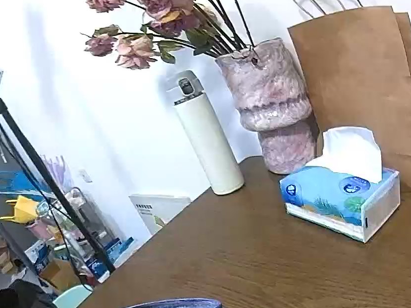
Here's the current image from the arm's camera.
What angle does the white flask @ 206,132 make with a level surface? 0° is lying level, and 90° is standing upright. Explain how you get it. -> Ends: upper 179,73; lower 230,193
Axis, lower to upper (right, down, forward): (-0.36, -0.89, -0.29)
Up: (-0.39, -0.88, -0.27)
Result: 88°.
